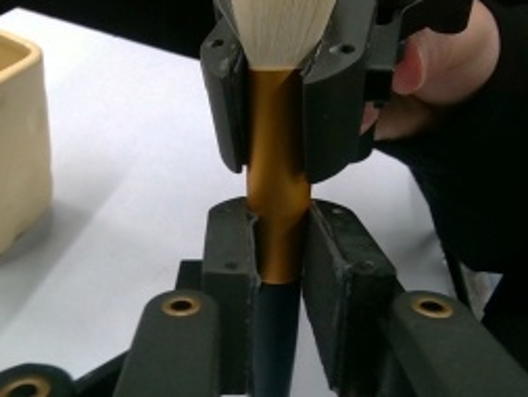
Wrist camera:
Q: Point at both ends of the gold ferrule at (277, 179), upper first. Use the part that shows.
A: (271, 70) and (282, 283)
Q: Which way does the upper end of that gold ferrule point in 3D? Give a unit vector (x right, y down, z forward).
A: [-0.06, -0.98, -0.18]
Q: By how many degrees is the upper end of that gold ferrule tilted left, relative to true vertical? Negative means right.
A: 24
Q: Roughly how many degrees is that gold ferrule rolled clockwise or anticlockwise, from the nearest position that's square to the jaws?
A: 5° anticlockwise
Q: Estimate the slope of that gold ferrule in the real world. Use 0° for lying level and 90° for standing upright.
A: 56°
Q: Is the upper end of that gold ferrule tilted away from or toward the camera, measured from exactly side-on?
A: toward the camera
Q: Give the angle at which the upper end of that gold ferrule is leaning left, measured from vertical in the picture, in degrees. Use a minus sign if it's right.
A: 3
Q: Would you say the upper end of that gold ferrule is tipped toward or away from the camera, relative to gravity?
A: away from the camera
